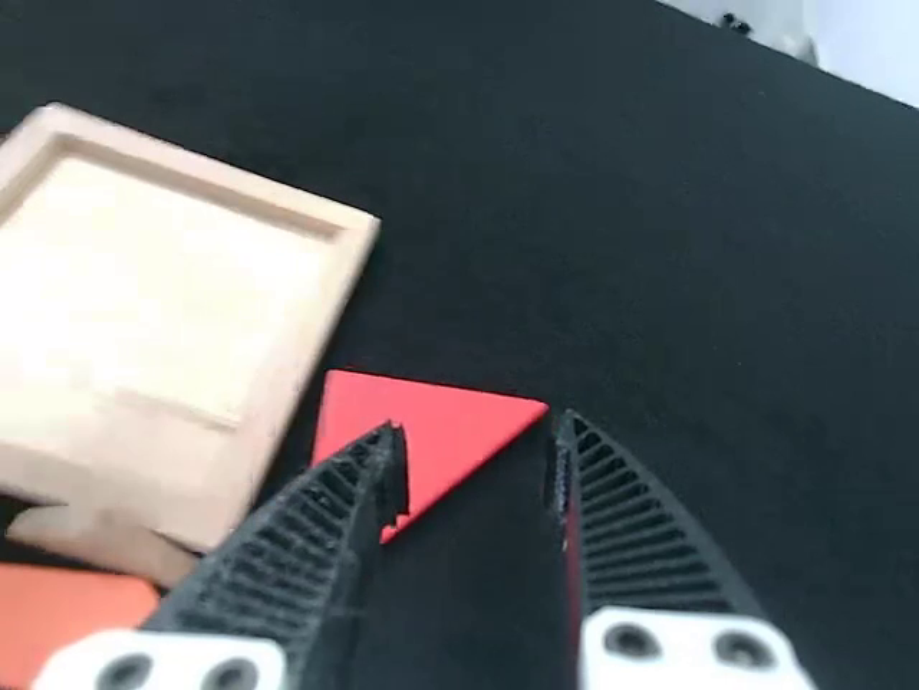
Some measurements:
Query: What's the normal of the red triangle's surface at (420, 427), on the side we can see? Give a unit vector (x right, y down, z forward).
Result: x=0.23, y=-0.44, z=-0.87
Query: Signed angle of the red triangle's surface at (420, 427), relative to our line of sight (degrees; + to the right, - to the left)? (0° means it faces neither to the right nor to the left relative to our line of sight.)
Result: 10
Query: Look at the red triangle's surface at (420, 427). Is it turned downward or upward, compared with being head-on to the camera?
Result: Up
